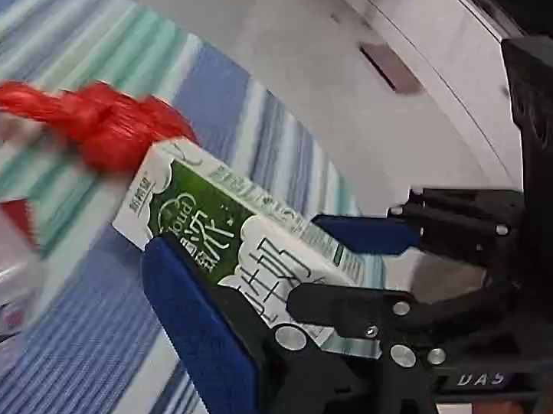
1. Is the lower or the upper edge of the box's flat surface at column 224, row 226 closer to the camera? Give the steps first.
Normal (right, down, forward): (-0.21, 0.18, -0.96)
Result: upper
